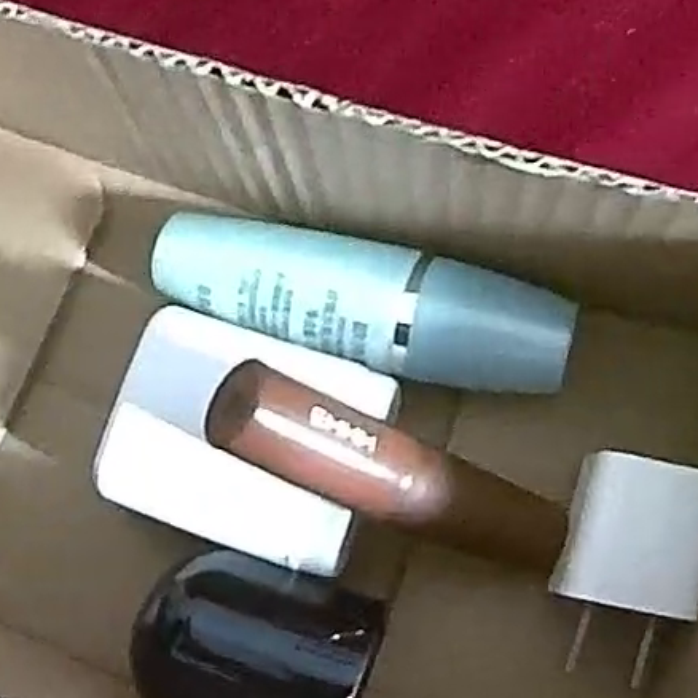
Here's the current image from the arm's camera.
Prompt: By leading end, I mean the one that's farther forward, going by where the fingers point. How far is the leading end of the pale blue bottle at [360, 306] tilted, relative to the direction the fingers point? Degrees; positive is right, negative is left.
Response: -73

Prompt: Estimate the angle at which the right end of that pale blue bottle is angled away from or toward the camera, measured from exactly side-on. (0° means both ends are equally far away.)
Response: 12° toward

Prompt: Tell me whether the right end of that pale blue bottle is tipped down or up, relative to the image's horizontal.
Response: down

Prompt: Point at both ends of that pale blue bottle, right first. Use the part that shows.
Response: [570, 359] and [152, 243]

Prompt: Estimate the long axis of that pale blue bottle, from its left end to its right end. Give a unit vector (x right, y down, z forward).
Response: (0.94, 0.27, -0.19)

